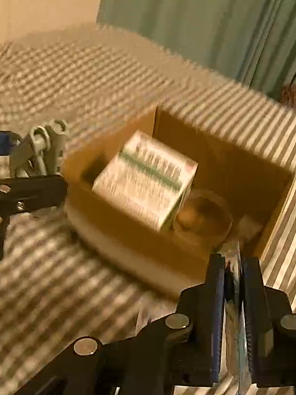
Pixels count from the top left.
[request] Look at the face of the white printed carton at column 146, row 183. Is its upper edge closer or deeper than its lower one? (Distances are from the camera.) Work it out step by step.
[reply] Normal (right, down, forward): (0.06, -0.47, -0.88)
Result: Deeper
